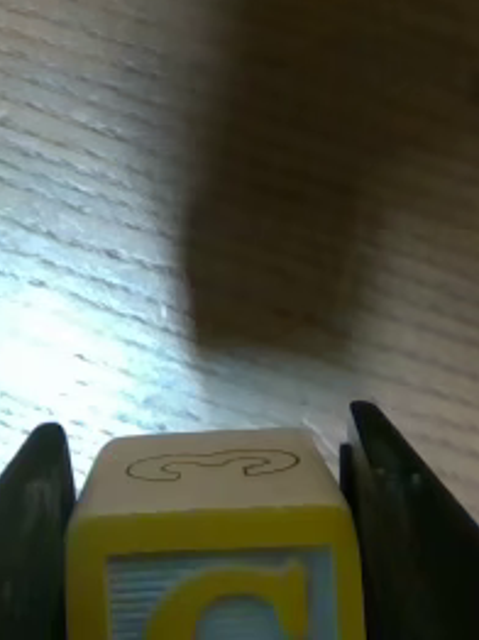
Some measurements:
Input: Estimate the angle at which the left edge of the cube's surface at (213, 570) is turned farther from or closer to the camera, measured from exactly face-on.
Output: Closer by 2 deg
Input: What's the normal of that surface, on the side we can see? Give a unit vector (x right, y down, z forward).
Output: (0.07, 0.00, -1.00)
